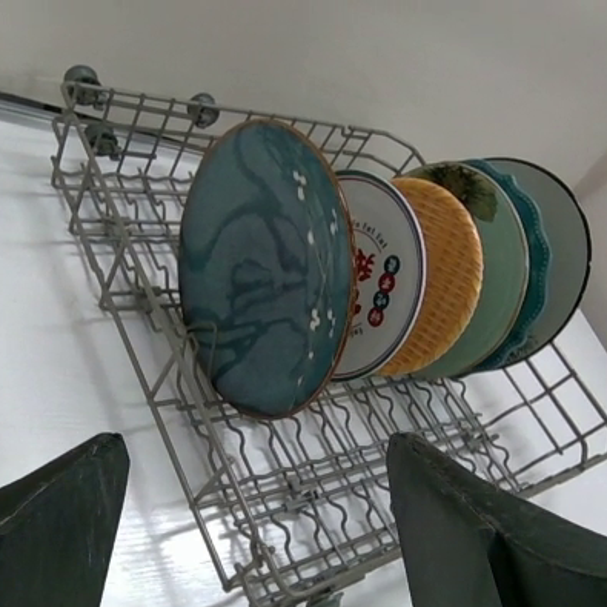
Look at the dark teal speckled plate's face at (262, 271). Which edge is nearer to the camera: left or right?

The right edge

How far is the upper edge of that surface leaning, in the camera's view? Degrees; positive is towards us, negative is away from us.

3

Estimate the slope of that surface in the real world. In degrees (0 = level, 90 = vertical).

88 degrees

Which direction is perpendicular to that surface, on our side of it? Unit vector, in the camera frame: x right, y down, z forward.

[-0.74, 0.07, -0.67]

